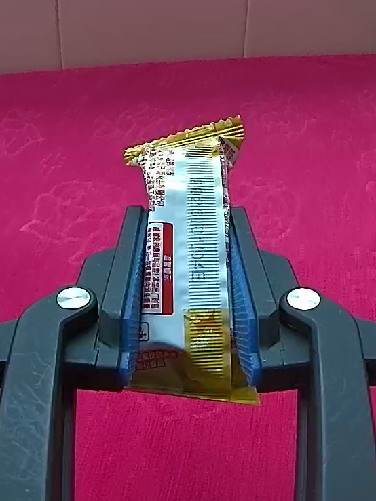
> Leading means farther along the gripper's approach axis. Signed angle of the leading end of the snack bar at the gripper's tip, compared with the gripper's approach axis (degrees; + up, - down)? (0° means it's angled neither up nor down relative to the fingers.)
37
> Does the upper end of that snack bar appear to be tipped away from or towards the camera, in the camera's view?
Away
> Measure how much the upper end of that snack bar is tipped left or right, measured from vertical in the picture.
0°
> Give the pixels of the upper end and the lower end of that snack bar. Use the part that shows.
(187, 117) and (186, 405)
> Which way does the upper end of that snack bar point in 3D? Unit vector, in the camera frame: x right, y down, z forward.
x=0.00, y=-0.95, z=0.33
